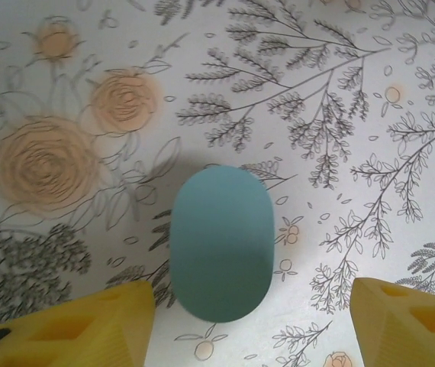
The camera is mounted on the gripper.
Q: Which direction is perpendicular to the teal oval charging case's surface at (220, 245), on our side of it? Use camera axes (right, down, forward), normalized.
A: (0.08, -0.08, -0.99)
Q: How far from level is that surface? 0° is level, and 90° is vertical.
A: 2°.
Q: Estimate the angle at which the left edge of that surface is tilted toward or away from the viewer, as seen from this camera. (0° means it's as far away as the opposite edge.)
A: Toward by 5°.
